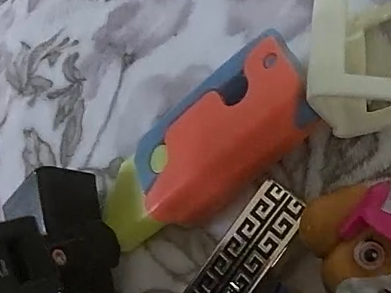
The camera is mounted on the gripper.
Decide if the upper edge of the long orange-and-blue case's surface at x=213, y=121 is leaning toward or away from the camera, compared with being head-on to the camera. Away
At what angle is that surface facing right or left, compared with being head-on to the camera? 39 degrees left
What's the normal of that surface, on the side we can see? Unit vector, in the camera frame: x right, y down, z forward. x=-0.61, y=-0.36, z=-0.71
